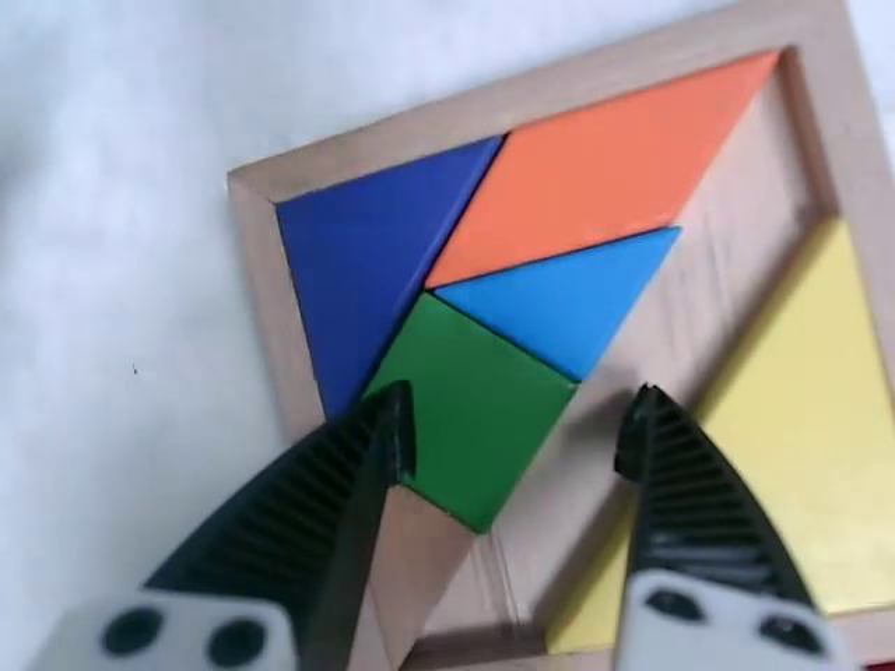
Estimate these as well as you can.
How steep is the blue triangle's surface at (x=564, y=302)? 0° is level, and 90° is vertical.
2 degrees.
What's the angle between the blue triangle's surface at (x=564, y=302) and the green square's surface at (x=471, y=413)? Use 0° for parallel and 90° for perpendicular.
1 degree.
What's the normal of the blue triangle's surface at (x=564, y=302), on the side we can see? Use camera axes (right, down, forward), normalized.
(-0.18, 0.02, -0.98)
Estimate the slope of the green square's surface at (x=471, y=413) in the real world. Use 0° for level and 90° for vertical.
1 degree.
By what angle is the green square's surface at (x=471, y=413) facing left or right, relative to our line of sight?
9 degrees left.
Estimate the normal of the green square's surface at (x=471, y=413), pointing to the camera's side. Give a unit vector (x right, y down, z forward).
(-0.19, 0.04, -0.98)
